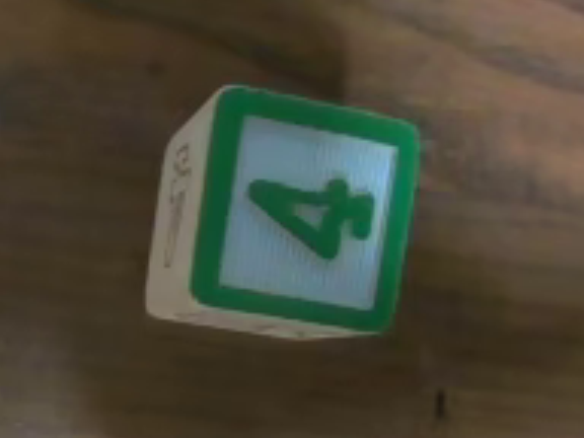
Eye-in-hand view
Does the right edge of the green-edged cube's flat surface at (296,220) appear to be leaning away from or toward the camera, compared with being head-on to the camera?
Away
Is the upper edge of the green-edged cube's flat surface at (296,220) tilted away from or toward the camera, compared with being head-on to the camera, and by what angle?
9° away
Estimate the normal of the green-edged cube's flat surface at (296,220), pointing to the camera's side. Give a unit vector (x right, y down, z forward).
x=0.33, y=-0.14, z=-0.93
